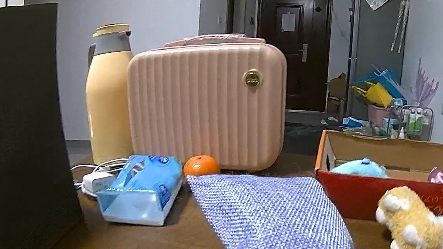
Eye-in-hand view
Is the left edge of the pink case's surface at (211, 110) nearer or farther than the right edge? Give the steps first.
Normal (right, down, forward): (-0.28, 0.23, -0.93)
Result: Farther.
